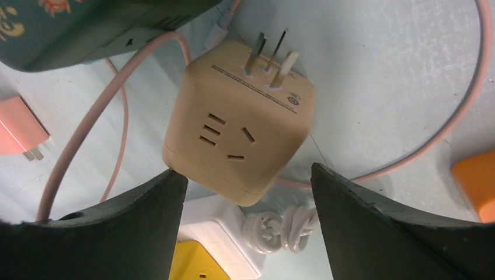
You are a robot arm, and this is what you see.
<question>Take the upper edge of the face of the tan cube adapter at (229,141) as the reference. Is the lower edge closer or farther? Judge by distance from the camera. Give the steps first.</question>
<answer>Normal (right, down, forward): [-0.22, 0.47, -0.85]
Result: farther</answer>
